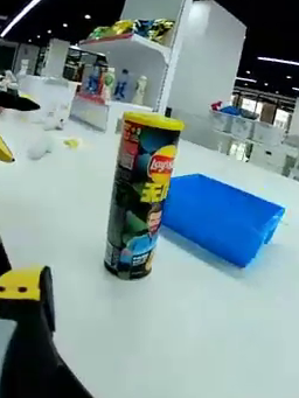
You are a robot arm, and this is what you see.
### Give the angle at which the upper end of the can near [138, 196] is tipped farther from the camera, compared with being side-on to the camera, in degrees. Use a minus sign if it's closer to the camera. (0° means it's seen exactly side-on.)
-28

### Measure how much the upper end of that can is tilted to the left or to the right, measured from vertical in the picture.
To the right by 9 degrees

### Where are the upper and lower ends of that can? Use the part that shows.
[153, 113] and [126, 279]

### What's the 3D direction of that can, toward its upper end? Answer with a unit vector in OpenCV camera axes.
(0.17, -0.89, -0.42)

